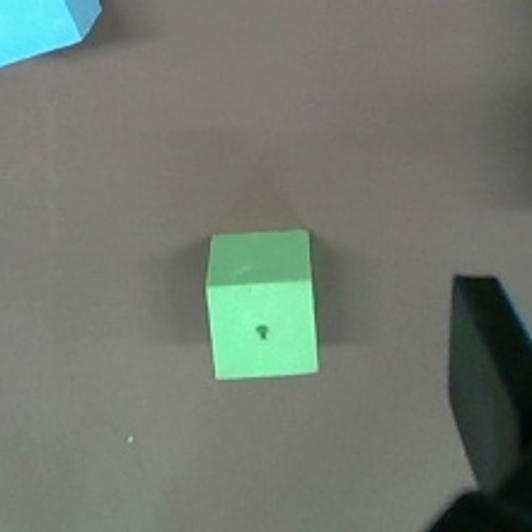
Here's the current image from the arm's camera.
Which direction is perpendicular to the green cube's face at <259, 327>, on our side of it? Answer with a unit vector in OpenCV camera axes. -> x=-0.03, y=0.54, z=-0.84
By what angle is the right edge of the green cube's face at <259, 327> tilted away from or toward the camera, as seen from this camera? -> toward the camera by 3°
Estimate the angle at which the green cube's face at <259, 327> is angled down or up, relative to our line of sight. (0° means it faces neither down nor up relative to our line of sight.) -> down by 36°
